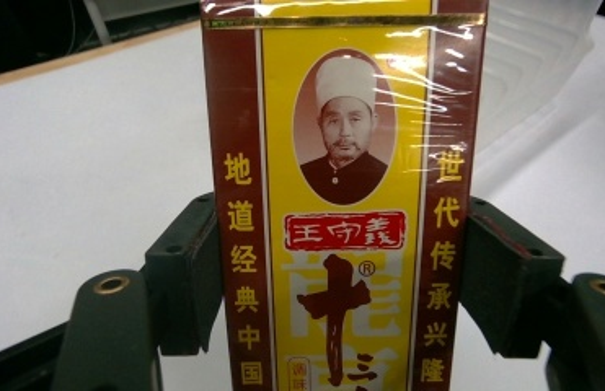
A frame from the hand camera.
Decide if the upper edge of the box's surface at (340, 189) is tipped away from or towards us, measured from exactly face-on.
towards
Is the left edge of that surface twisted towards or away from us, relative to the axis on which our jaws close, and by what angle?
0°
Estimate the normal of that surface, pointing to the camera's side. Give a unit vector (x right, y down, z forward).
(0.00, 0.26, -0.97)
